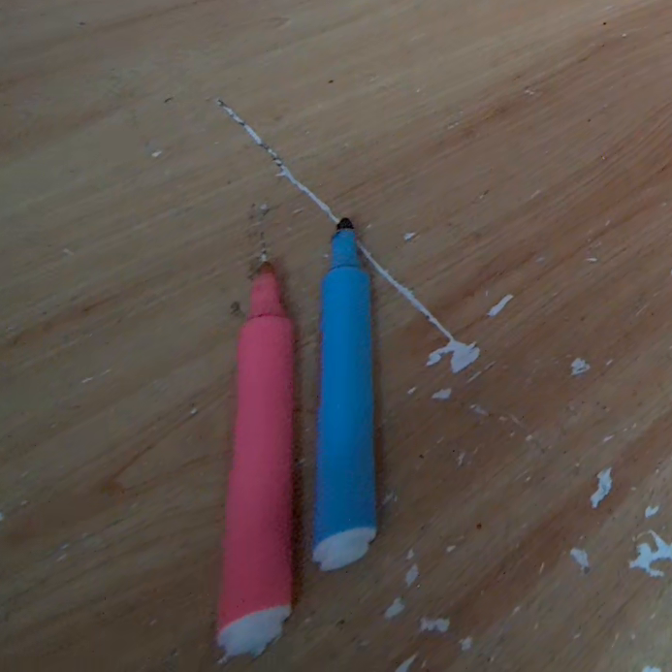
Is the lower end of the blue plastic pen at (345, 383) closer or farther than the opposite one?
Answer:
closer
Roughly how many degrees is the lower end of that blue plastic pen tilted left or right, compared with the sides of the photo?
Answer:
0°
